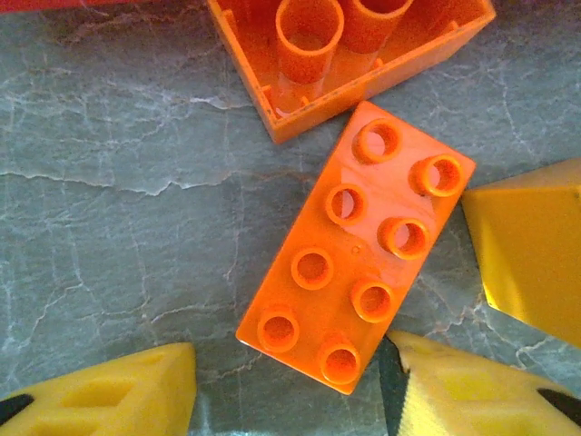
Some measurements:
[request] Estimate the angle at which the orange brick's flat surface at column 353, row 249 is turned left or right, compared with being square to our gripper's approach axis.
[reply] 1 degree right
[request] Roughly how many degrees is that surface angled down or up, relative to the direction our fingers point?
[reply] 23 degrees up
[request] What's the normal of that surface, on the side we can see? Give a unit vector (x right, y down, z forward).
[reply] x=0.00, y=0.04, z=-1.00
